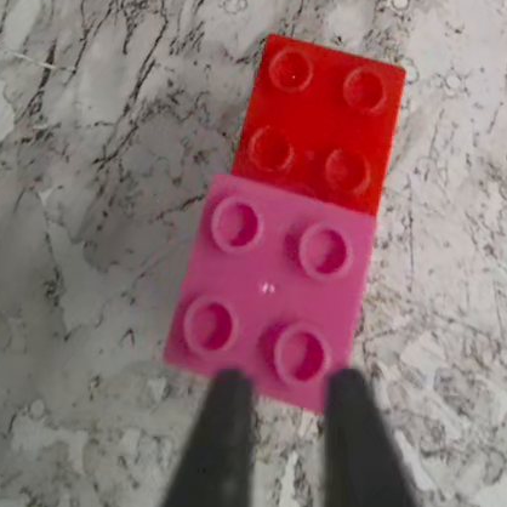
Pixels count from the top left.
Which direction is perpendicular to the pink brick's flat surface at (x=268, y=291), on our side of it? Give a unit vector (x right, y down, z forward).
x=-0.03, y=-0.02, z=-1.00
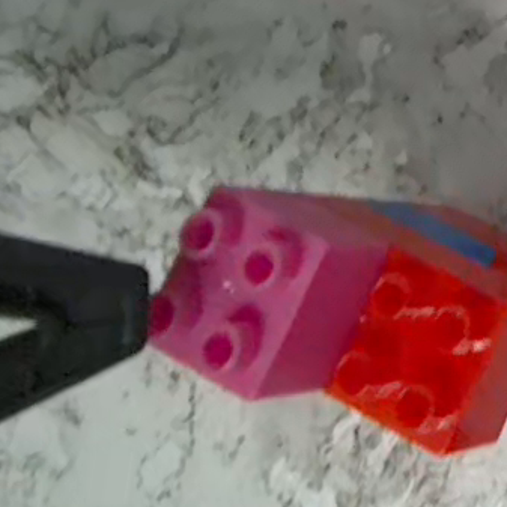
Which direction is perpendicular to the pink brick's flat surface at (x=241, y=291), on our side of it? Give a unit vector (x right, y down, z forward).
x=-0.64, y=-0.08, z=-0.76
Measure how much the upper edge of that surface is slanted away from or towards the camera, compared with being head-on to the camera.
4° away
